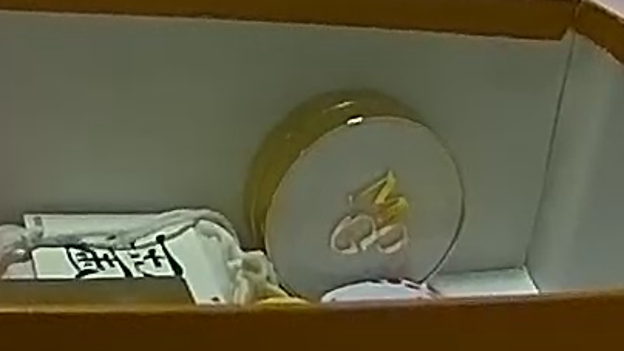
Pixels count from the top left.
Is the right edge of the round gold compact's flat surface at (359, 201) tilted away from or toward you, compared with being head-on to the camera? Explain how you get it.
Normal (right, down, forward): [0.32, 0.31, -0.89]
Result: away from me
